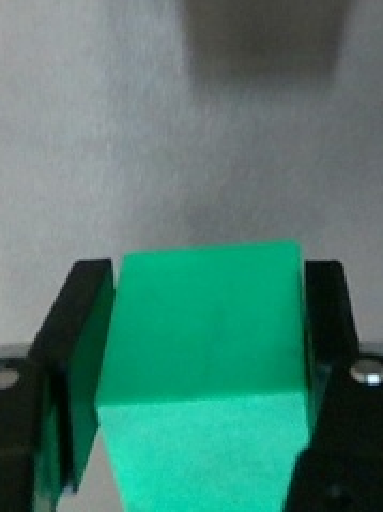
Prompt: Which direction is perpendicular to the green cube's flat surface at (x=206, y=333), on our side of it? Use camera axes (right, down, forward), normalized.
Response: (-0.11, -0.71, -0.69)

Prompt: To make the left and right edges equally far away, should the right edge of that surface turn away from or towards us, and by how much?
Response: turn it 8° away from us

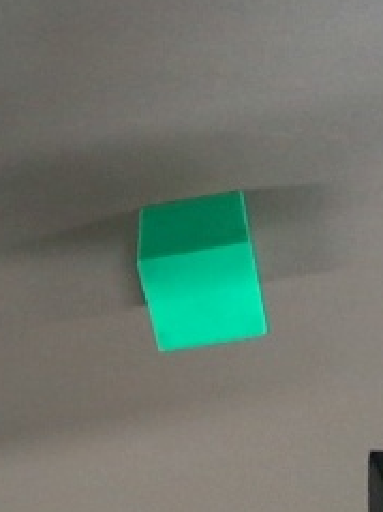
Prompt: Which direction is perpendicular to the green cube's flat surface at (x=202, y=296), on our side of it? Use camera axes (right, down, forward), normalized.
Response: (-0.04, 0.48, -0.87)

